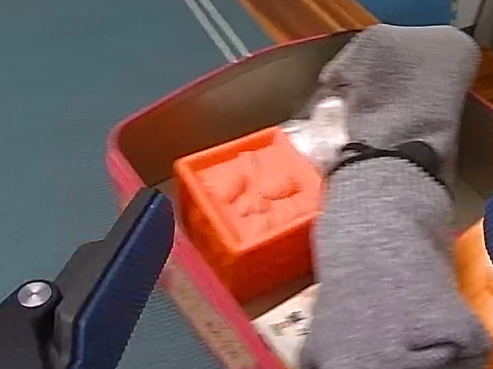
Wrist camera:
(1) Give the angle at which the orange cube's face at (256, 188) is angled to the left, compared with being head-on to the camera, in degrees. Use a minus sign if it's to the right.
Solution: -6
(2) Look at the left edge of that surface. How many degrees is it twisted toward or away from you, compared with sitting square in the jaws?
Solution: toward by 9°
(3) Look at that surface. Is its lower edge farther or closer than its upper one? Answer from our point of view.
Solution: closer
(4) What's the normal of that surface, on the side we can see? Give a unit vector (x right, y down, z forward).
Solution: [0.07, -0.64, -0.77]
